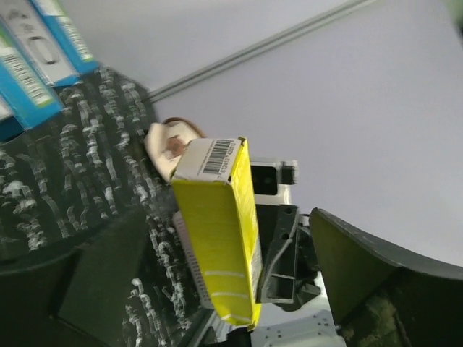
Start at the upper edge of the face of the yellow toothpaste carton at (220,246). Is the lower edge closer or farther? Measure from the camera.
Farther
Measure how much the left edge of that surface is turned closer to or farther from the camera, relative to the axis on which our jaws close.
Farther by 8 degrees
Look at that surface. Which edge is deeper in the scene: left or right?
Left
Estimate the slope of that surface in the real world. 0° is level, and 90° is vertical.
78 degrees
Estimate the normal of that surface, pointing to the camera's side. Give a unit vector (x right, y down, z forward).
[-0.15, 0.64, -0.75]
